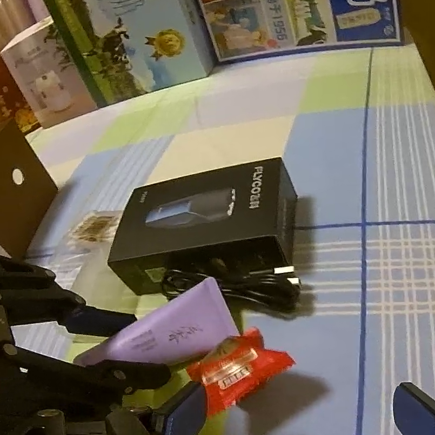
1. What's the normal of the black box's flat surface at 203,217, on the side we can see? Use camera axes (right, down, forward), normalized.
[-0.35, -0.66, -0.66]
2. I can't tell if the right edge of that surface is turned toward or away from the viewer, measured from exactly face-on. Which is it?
toward the viewer
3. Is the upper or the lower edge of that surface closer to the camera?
the lower edge
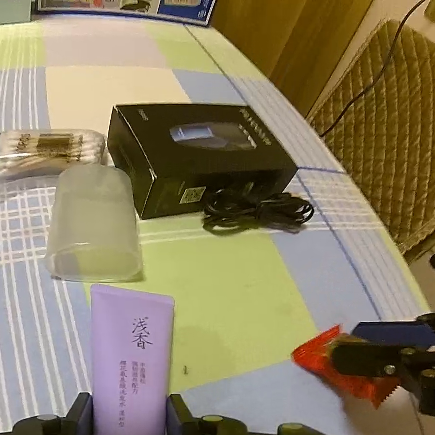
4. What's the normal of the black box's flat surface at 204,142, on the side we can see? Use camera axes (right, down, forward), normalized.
[0.40, -0.58, -0.71]
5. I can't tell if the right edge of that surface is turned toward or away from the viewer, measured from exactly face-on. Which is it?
away from the viewer
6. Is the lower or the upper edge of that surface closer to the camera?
the lower edge
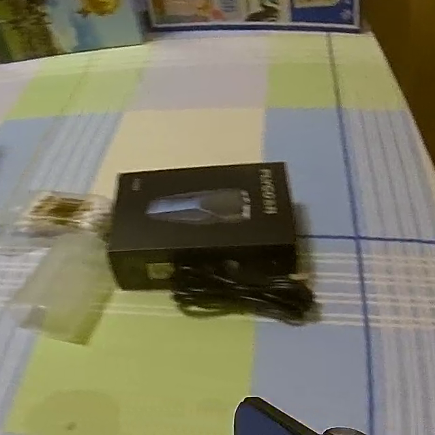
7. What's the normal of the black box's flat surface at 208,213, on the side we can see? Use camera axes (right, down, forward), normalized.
[-0.06, -0.68, -0.73]
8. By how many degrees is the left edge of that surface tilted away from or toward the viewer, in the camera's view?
away from the viewer by 6 degrees
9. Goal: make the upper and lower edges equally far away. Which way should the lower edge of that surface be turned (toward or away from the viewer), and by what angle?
turn it away from the viewer by 43 degrees
